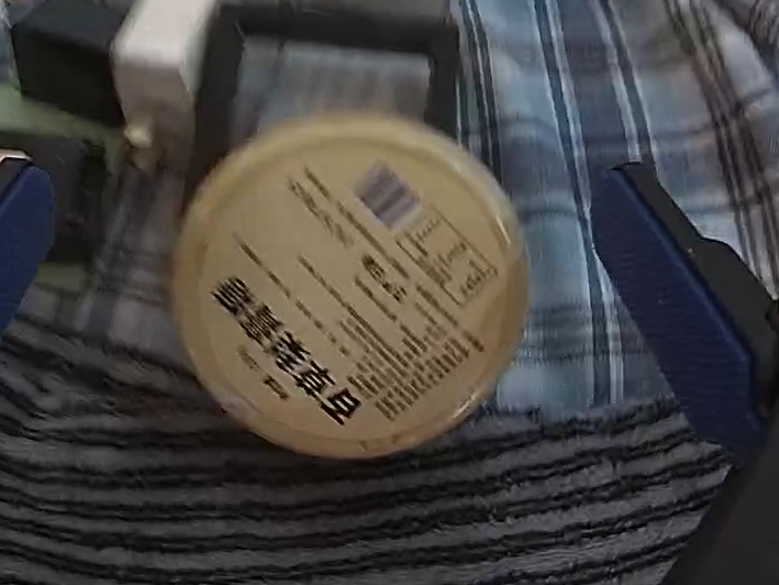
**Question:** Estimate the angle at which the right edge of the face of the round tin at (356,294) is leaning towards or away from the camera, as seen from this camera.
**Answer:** 1 deg away from the camera

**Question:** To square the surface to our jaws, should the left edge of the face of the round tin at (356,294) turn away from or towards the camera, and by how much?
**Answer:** Turn it 3 deg towards the camera

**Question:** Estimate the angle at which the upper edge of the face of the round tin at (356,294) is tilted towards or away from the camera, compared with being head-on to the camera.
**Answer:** 7 deg towards the camera

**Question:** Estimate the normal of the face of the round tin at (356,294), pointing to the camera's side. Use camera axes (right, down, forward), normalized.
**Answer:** [0.06, 0.13, -0.99]

